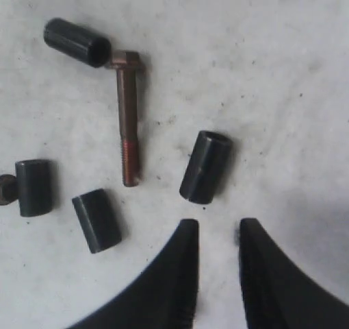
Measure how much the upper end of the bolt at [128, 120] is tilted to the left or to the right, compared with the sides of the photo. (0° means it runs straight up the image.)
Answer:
3° to the left
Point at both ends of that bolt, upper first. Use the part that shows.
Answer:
[125, 51] and [131, 186]
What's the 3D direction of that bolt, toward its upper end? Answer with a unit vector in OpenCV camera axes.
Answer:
x=-0.02, y=-0.97, z=-0.25
